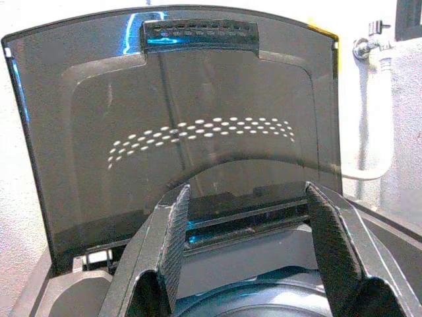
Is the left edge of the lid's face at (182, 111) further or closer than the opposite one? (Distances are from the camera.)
Closer.
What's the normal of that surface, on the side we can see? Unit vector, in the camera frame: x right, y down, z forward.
[0.32, 0.22, -0.92]
